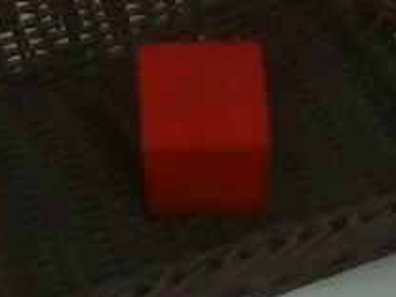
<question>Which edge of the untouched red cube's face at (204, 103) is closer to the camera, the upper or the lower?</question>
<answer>the lower edge</answer>
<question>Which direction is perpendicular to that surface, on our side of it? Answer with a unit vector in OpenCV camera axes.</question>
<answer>[-0.02, -0.59, -0.81]</answer>
